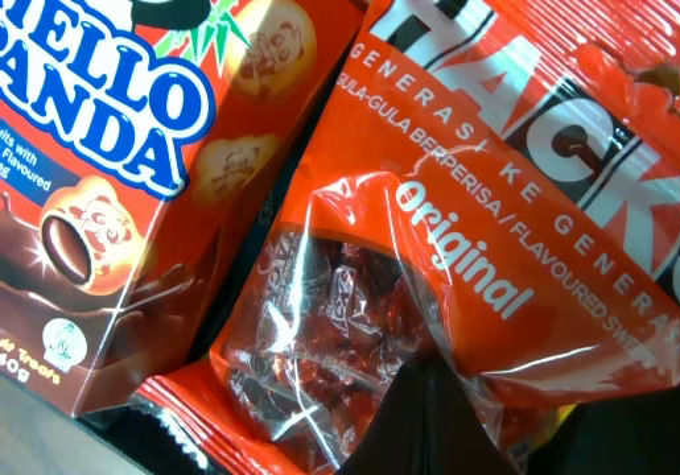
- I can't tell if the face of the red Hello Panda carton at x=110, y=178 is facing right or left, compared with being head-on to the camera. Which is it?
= Left
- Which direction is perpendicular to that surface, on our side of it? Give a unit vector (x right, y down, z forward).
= (-0.31, 0.20, -0.93)
